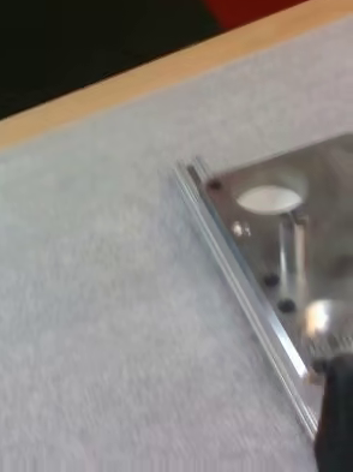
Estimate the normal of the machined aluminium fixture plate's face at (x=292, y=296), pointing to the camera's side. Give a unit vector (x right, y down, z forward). (-0.14, -0.62, -0.77)
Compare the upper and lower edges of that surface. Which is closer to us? lower
